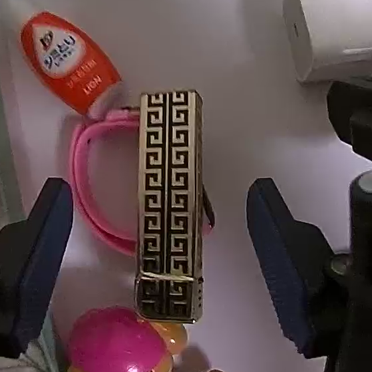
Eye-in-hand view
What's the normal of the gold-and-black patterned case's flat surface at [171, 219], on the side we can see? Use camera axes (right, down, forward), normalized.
x=-0.08, y=-0.14, z=-0.99

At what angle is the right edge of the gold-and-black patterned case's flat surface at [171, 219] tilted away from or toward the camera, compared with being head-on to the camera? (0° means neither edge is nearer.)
Toward by 6 deg.

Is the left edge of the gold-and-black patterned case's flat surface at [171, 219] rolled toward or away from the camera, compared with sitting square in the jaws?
Away.

